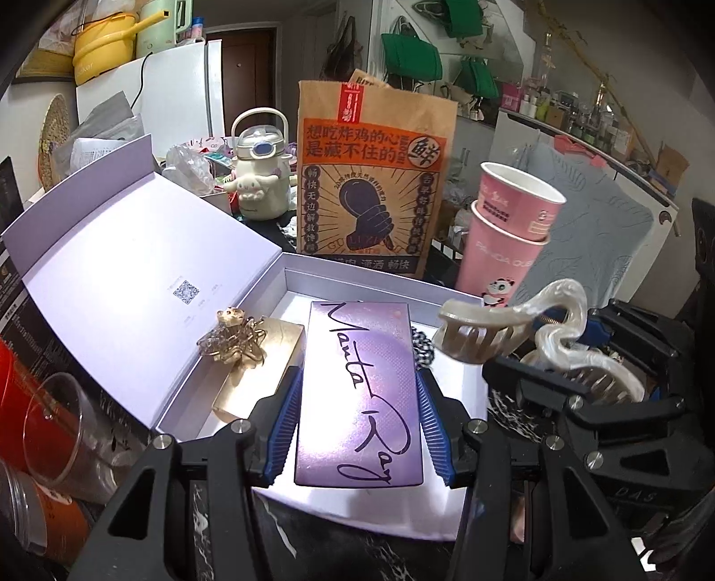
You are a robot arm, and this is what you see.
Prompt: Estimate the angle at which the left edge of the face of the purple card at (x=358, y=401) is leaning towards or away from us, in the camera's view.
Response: towards by 4°

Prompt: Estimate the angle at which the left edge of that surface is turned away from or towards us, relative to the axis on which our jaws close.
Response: towards by 2°

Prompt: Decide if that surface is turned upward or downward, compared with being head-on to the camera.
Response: up

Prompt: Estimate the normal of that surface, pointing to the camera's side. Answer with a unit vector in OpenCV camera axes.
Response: x=0.06, y=-0.63, z=-0.77

